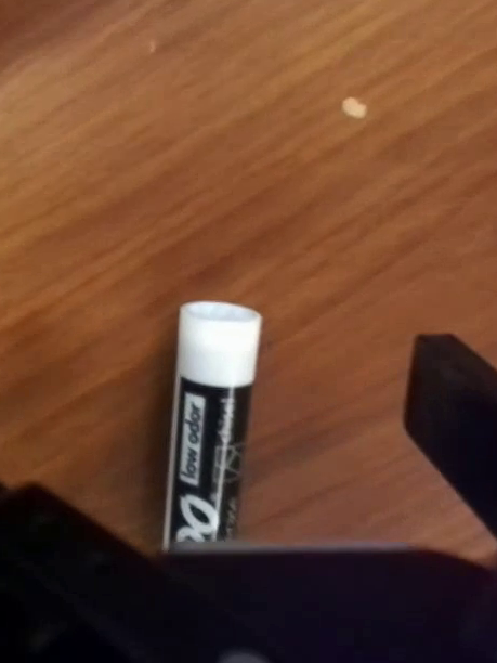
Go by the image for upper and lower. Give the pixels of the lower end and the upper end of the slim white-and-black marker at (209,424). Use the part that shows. (195,552) and (222,302)
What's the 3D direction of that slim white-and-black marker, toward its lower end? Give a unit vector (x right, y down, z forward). x=-0.12, y=0.95, z=0.28
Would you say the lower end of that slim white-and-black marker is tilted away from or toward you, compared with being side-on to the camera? Away from me.
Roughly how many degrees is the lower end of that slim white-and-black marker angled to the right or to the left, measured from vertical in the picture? 6° to the left.
